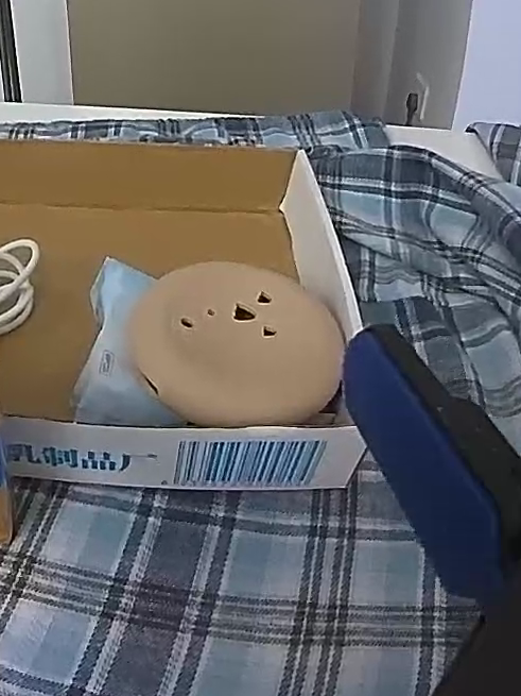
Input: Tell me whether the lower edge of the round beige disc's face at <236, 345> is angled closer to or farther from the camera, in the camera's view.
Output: closer
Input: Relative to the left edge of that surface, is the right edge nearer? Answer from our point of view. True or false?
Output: false
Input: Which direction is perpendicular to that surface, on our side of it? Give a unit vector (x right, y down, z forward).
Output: [0.22, -0.70, -0.68]
